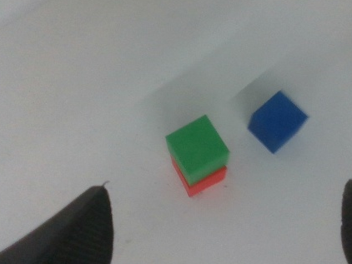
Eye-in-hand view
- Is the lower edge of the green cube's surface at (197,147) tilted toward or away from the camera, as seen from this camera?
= Toward.
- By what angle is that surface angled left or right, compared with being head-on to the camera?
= 2 degrees left.
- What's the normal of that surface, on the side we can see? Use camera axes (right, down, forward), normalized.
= (-0.09, -0.34, -0.93)
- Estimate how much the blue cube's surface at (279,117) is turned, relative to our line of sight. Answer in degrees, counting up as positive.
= 21
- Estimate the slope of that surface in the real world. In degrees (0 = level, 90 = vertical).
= 2 degrees.
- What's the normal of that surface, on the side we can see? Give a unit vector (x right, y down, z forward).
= (-0.11, -0.32, -0.94)
